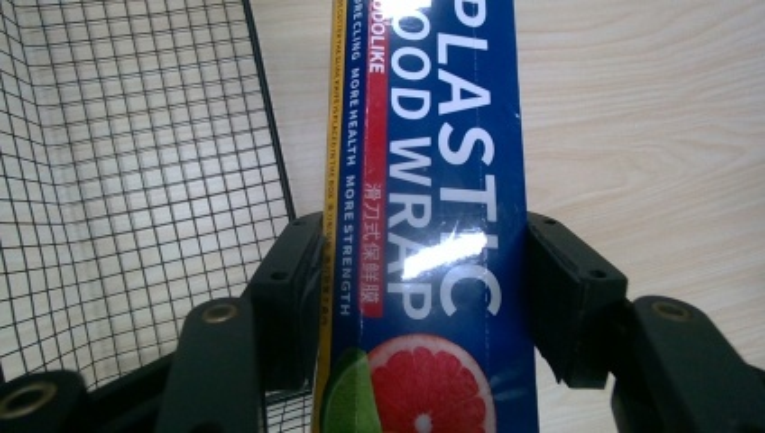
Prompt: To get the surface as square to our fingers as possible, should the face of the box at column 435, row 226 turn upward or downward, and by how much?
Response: Turn it 32 degrees down.

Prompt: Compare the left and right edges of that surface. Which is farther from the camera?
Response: Right.

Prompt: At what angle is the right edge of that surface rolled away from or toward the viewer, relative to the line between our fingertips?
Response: 11 degrees away.

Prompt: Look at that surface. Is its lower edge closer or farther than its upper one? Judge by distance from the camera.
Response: Closer.

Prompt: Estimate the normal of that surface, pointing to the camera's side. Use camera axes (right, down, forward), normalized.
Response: [0.20, -0.24, -0.95]

